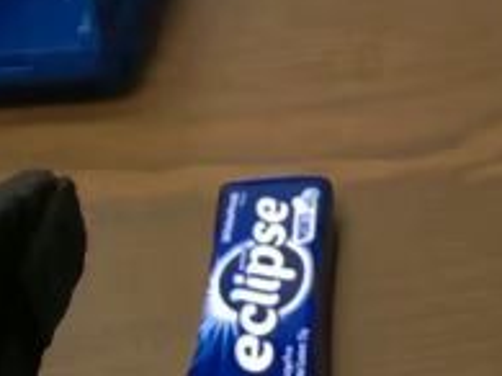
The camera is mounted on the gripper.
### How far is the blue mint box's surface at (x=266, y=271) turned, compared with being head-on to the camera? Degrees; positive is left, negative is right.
8

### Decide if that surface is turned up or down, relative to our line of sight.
up

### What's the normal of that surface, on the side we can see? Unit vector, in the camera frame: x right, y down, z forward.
[-0.11, -0.67, -0.73]

